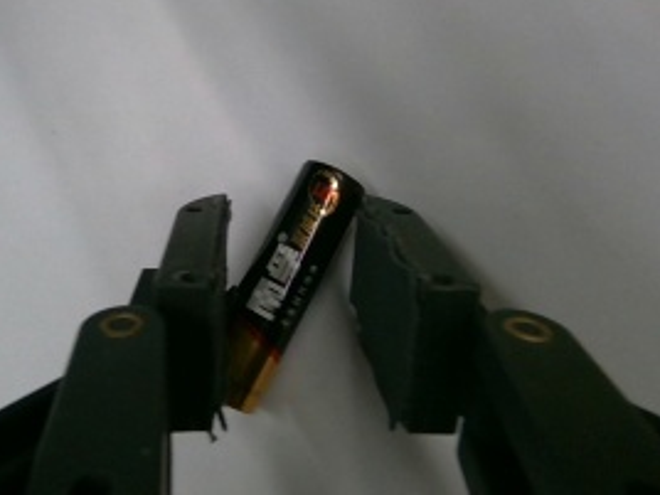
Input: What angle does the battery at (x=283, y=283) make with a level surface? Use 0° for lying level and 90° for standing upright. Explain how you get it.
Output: Ends: lower (x=228, y=404); upper (x=335, y=167)
Axis, upper to lower (right, down, forward): (-0.41, 0.91, -0.11)
Up: (0.01, -0.16, -0.99)
Result: 2 degrees
